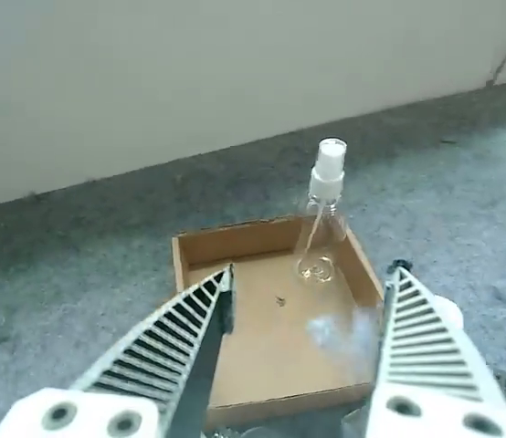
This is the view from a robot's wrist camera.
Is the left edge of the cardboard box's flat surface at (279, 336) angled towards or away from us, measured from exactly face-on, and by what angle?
Towards by 4°.
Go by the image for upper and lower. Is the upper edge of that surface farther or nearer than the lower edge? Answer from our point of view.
Farther.
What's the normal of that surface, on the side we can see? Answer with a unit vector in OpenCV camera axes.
[0.01, -0.68, -0.74]
